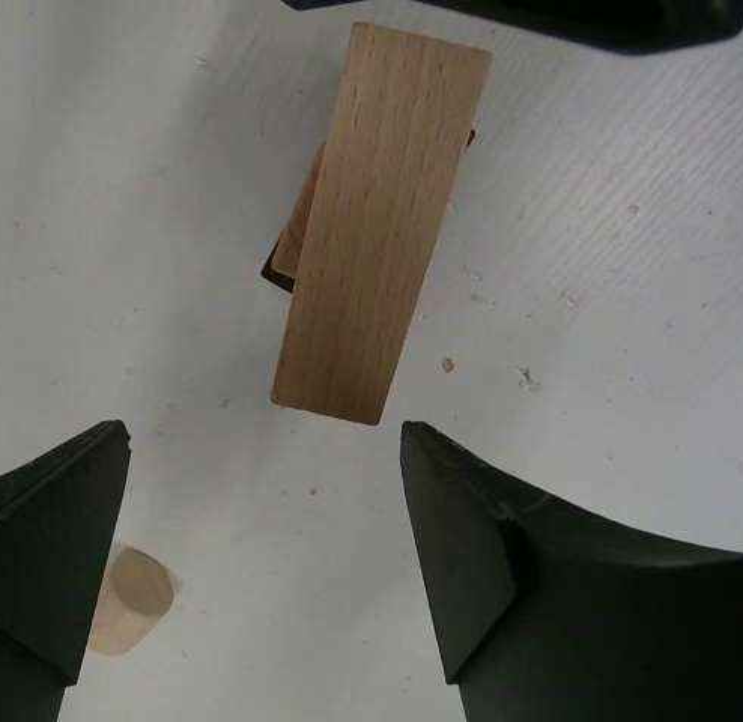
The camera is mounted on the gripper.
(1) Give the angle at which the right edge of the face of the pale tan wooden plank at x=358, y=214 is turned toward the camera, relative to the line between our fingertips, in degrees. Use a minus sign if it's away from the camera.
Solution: 5
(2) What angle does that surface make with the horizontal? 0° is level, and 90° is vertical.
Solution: 0 deg
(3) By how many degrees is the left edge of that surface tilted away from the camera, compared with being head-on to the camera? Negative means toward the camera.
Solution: -2
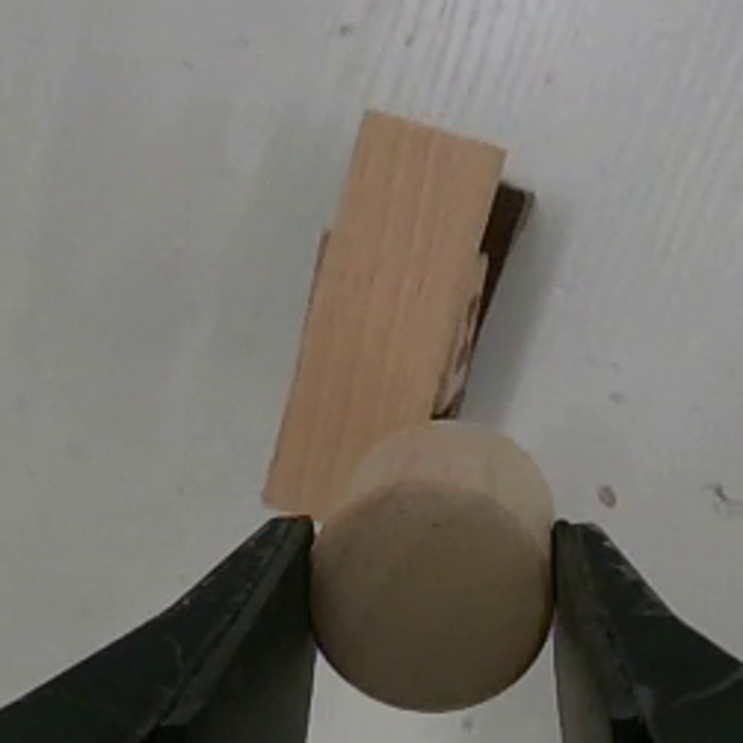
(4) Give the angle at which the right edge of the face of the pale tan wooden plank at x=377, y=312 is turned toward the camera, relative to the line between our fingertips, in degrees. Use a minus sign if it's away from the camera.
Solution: 6
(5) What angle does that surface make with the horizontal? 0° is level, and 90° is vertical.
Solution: 1 deg
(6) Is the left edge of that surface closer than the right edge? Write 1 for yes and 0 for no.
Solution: 0
